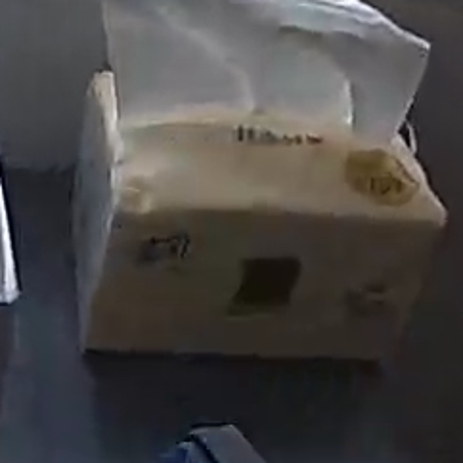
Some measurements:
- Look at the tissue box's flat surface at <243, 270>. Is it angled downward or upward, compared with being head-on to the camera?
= downward
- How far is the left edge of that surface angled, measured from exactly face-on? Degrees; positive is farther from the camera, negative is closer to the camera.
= -13
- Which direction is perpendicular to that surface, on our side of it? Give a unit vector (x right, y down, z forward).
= x=0.18, y=0.61, z=-0.78
